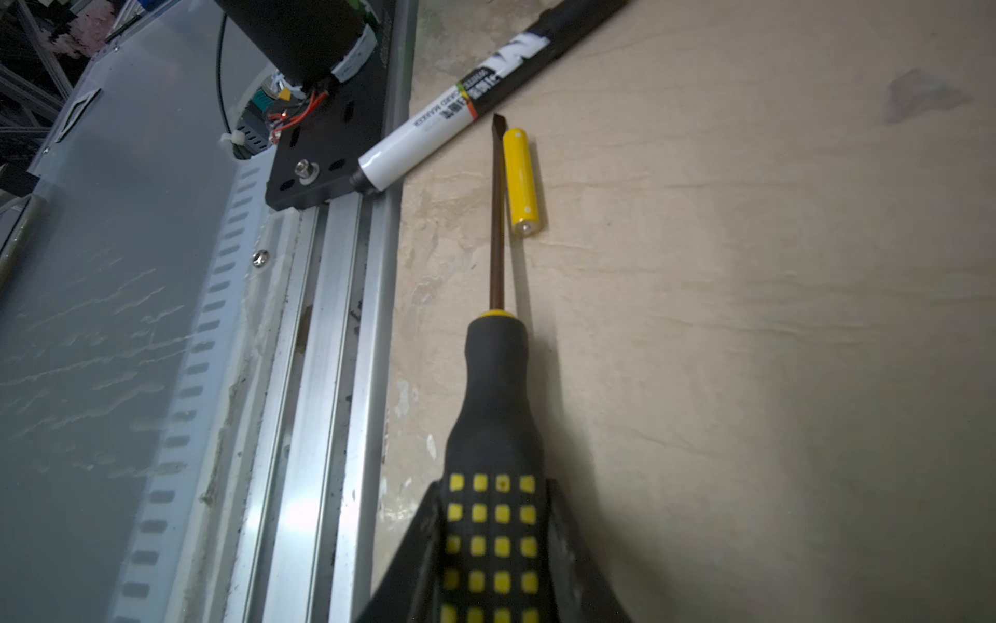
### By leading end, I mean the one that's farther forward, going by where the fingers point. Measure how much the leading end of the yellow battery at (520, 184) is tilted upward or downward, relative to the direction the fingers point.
40° upward

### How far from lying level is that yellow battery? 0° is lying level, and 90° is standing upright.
0°

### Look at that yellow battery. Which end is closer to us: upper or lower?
the lower end

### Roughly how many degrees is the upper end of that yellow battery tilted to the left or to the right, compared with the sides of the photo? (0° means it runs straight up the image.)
6° to the left

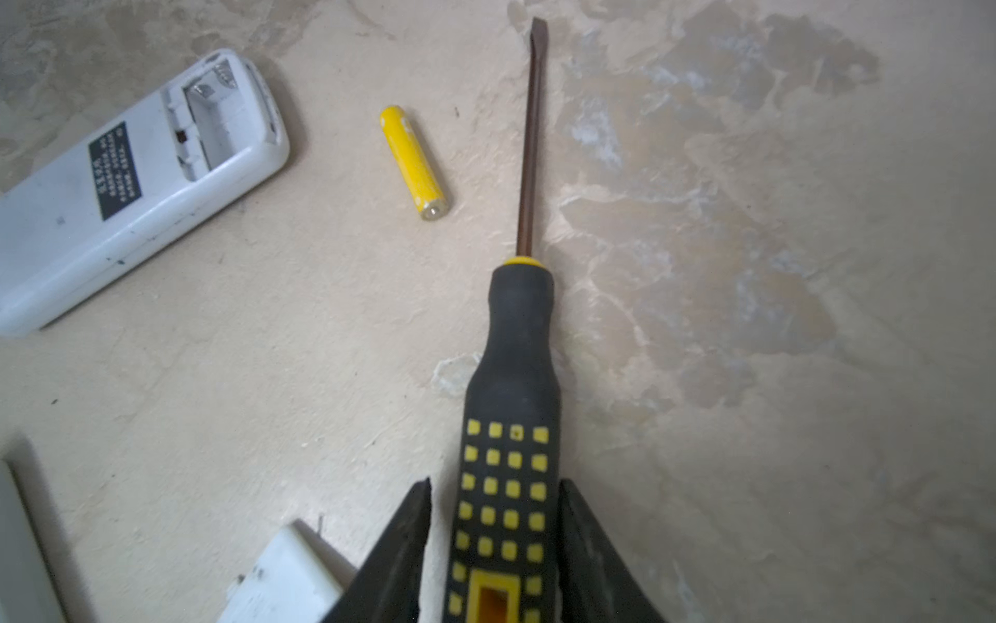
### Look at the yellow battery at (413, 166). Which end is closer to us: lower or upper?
the lower end

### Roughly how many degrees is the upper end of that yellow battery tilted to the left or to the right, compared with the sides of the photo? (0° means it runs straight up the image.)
24° to the left

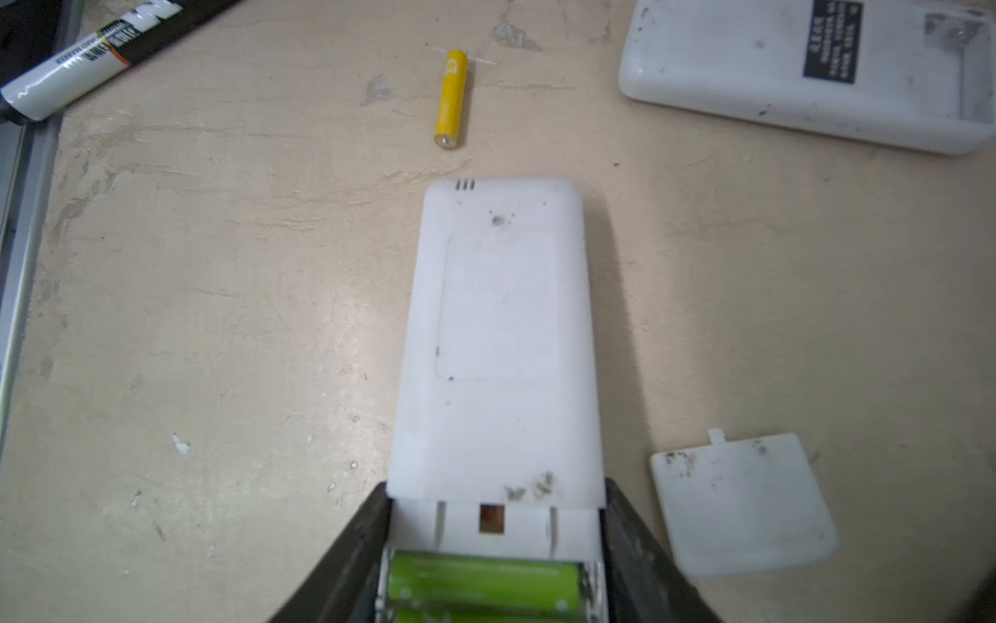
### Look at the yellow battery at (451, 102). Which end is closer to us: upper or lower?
the lower end

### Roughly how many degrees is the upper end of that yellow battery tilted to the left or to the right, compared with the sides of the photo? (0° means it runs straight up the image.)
8° to the right

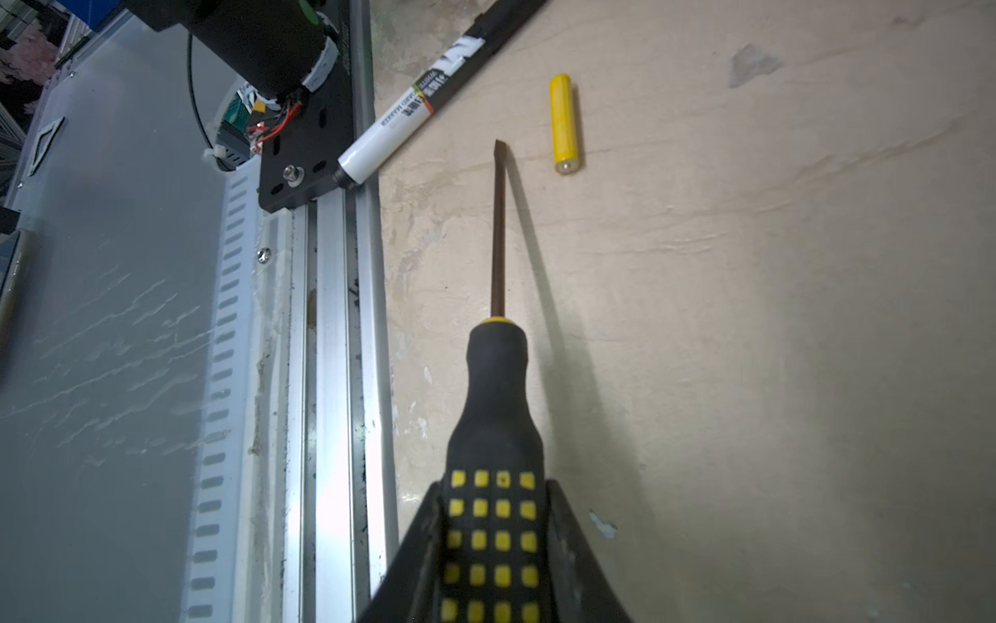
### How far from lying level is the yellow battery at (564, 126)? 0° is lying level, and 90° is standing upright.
1°

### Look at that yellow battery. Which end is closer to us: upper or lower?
the lower end

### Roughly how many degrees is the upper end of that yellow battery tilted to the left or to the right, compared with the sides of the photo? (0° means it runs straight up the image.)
5° to the left

